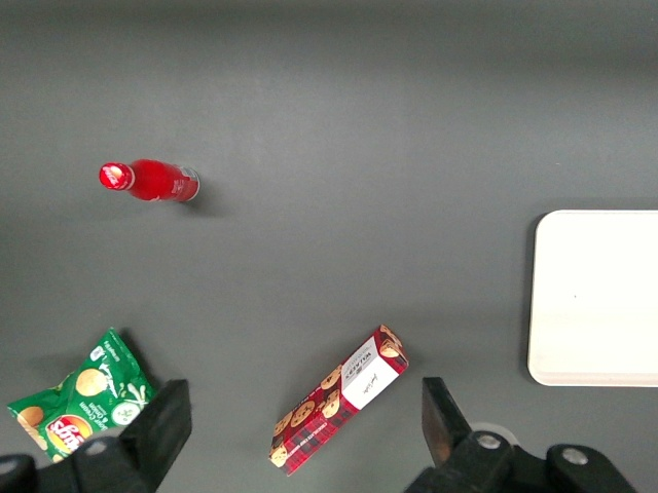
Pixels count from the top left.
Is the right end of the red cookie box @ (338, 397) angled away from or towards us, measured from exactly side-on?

Towards

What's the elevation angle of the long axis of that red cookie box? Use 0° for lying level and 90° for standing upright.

2°

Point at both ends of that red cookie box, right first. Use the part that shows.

(399, 339) and (272, 461)

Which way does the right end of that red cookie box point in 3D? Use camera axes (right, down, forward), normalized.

x=0.68, y=-0.72, z=-0.13

